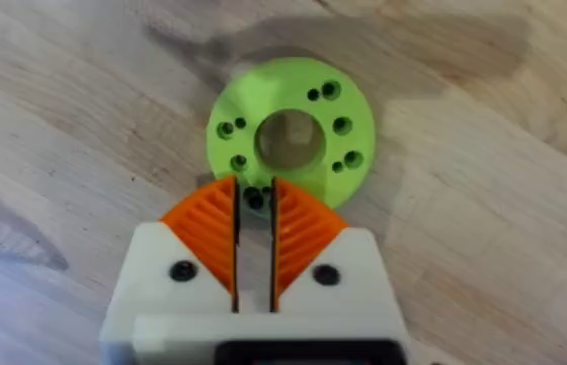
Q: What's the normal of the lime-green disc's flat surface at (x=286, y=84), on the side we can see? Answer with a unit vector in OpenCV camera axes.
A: (0.03, 0.23, -0.97)
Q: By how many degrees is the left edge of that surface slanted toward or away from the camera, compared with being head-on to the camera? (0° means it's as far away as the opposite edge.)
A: 2° toward
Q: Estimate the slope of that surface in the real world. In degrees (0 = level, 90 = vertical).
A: 0°
